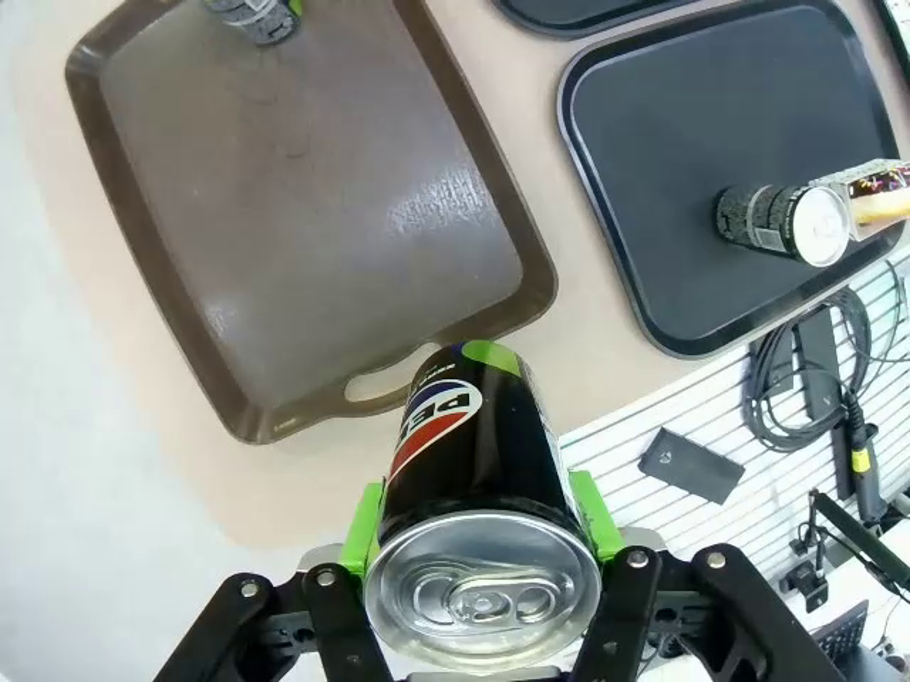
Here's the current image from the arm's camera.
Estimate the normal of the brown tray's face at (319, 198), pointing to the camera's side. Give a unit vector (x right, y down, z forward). (0.02, 0.27, -0.96)
